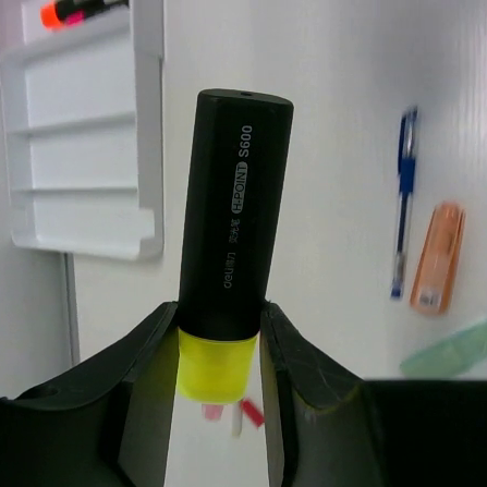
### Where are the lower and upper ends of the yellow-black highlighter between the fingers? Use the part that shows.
(x=208, y=403) and (x=247, y=91)

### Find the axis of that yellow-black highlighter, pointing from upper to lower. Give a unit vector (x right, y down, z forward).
(-0.13, 0.91, 0.38)

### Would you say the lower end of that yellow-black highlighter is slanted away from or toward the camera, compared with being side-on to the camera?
Away.

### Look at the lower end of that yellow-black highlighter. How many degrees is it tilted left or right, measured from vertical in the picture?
Left by 7 degrees.

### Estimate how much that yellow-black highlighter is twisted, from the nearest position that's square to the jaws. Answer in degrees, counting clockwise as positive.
8

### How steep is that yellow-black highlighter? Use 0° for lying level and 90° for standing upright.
10 degrees.

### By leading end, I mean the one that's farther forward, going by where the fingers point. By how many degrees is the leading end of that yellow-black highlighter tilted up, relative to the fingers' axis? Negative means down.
66

